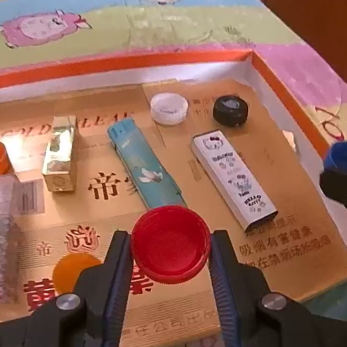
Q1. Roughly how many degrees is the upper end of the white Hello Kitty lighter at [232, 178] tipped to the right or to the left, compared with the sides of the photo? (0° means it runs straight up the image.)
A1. 34 degrees left

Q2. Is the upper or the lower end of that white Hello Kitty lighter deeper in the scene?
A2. upper

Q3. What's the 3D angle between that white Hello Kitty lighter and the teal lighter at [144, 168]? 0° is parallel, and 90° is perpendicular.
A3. 2 degrees

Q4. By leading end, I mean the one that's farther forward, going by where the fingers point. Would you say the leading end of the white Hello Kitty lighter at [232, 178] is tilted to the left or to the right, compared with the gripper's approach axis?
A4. left

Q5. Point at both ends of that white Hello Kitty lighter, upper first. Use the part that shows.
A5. [200, 132] and [263, 225]

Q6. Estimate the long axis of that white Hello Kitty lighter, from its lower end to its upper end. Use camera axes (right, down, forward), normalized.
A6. (-0.44, -0.76, 0.48)

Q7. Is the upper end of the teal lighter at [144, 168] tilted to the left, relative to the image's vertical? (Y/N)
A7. Y

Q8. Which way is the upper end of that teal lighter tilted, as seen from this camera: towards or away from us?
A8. away

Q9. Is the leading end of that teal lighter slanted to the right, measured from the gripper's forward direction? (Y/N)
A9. N

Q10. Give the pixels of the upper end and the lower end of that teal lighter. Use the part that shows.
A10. [117, 121] and [171, 214]

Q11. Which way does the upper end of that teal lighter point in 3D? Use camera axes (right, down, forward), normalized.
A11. (-0.47, -0.74, 0.48)

